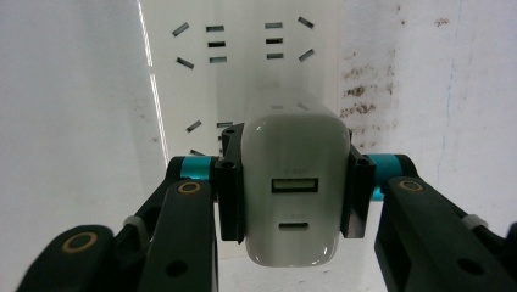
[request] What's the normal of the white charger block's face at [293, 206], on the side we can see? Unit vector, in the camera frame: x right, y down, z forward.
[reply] [0.04, 0.30, -0.95]
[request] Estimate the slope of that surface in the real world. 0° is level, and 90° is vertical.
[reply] 3°
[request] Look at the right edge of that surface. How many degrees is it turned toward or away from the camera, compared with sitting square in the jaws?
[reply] away by 2°
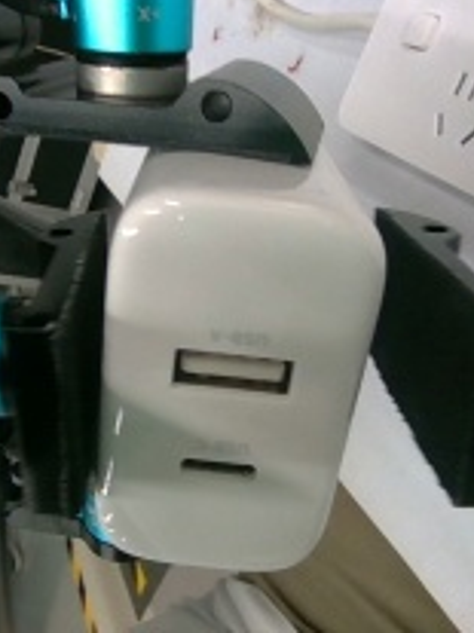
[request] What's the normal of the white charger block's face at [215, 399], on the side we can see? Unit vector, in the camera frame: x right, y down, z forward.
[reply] [-0.04, 0.47, -0.88]
